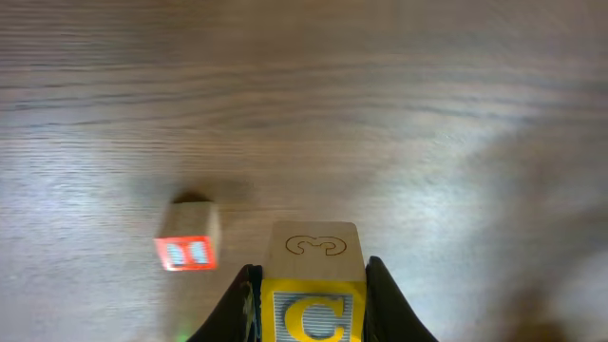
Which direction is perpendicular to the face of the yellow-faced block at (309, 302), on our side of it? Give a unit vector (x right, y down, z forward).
x=-0.03, y=0.37, z=-0.93
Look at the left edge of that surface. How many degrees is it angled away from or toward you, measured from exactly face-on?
away from me by 1 degree
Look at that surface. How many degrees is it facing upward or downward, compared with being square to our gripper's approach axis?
upward by 4 degrees
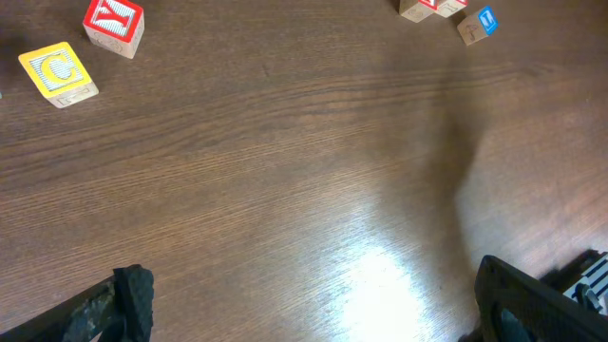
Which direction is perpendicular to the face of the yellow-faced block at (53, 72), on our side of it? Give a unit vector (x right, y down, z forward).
x=0.43, y=-0.03, z=-0.90
